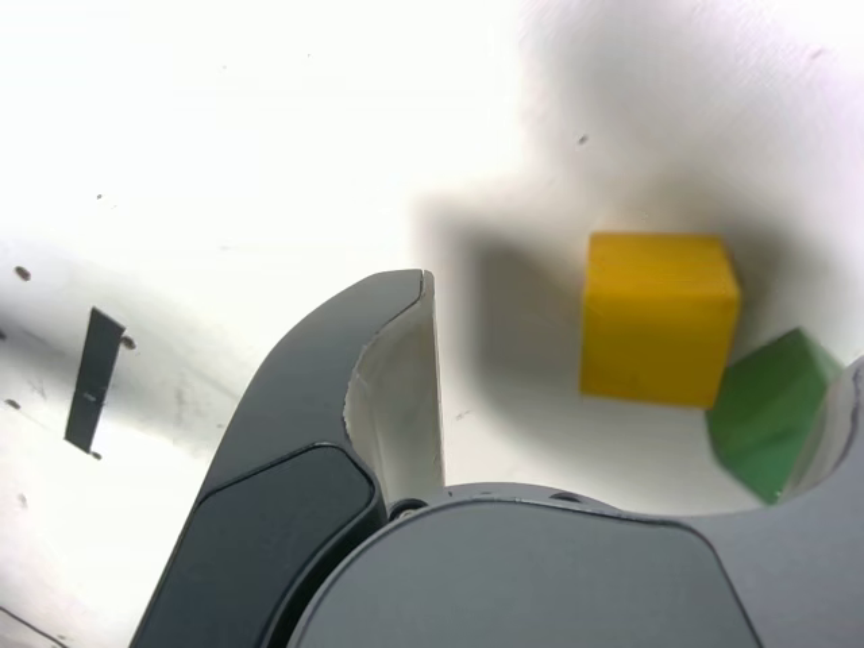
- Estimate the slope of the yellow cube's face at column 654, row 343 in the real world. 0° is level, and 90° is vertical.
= 3°
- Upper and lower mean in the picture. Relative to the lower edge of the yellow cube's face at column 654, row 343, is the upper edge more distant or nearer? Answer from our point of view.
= nearer
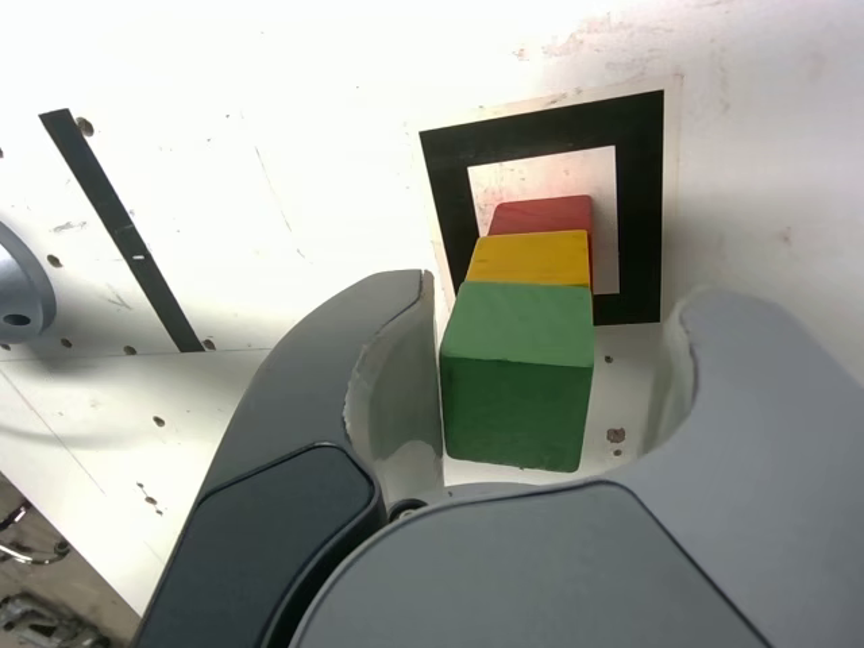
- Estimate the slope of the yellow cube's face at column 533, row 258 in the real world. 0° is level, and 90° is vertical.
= 87°
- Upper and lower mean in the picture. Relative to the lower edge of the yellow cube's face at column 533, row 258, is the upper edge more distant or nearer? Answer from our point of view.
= more distant
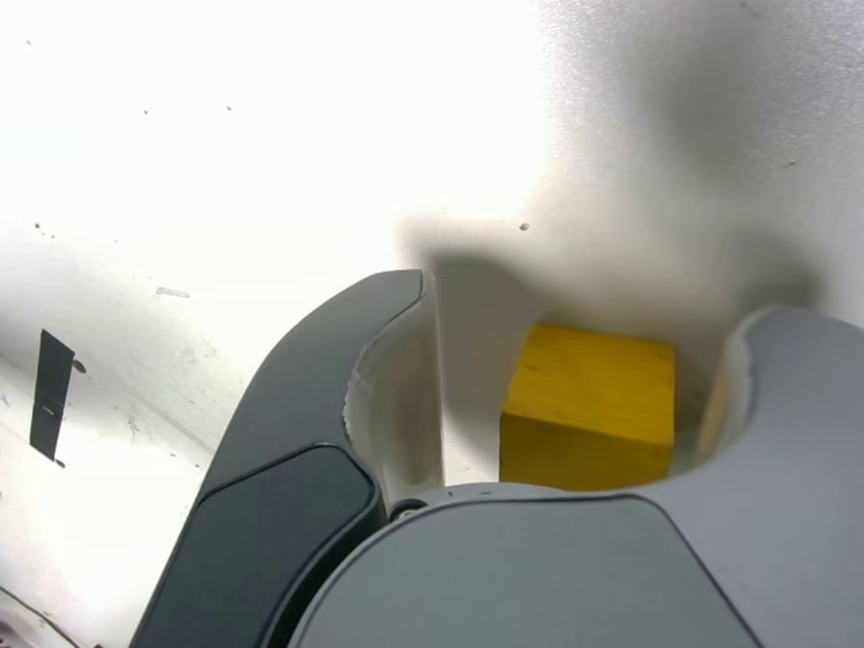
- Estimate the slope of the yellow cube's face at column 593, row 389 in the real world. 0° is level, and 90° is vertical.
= 90°
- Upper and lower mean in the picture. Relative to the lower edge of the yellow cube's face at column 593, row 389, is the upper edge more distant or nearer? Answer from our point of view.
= more distant
